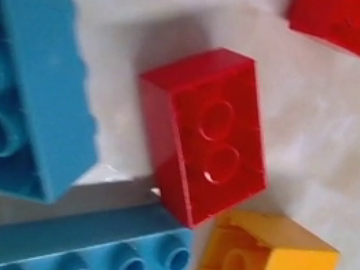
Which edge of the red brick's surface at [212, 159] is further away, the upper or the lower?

The lower edge

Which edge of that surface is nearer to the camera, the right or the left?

The left edge

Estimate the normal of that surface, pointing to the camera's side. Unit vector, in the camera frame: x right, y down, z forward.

x=0.44, y=0.34, z=-0.83

